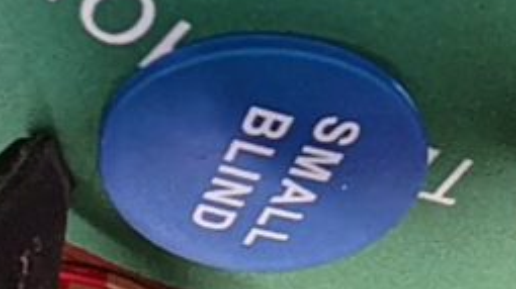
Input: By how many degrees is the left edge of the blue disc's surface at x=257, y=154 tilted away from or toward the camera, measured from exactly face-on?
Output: Toward by 1°
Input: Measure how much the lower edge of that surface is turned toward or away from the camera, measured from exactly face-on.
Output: Away by 43°
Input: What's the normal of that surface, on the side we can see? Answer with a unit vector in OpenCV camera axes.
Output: (0.01, 0.68, -0.74)
